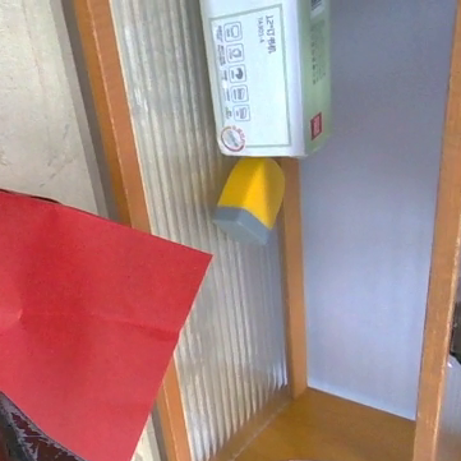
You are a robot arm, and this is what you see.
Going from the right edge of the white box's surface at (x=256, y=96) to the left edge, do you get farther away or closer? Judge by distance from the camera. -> Farther away
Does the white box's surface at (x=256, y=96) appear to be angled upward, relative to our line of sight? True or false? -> False
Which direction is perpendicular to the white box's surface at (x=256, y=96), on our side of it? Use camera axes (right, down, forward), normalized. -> (-0.58, 0.45, -0.67)
